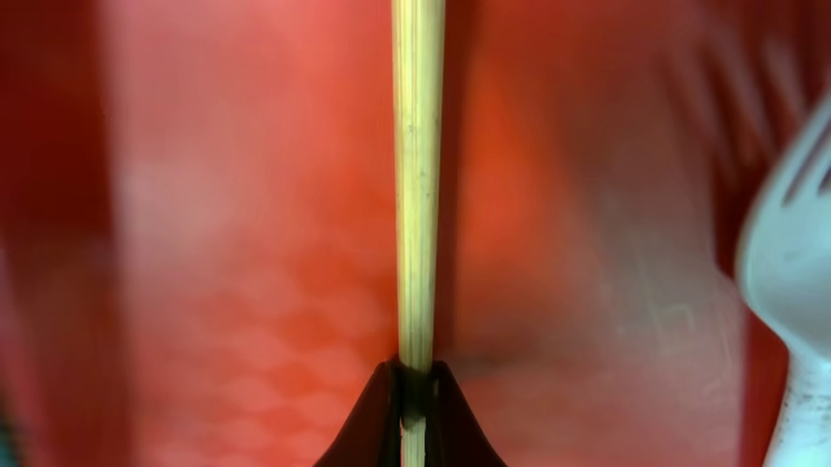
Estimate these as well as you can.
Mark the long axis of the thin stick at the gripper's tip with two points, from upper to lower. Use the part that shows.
(x=419, y=0) and (x=414, y=372)
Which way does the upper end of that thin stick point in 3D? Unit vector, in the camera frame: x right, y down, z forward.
(0.01, -0.88, -0.47)
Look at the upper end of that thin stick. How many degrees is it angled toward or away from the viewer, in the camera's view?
27° toward
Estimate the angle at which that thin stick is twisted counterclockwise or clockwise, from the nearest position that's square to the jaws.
0°
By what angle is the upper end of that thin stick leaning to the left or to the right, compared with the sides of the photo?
1° right
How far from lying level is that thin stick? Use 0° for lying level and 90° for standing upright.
2°
